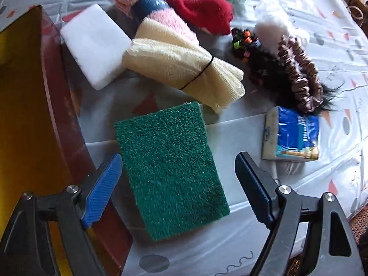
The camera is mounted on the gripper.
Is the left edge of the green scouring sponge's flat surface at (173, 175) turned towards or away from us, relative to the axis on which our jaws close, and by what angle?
7° towards us
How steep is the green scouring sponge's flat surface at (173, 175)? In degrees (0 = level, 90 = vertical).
1°
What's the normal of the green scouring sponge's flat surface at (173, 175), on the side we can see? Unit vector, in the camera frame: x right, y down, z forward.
(0.17, -0.07, -0.98)
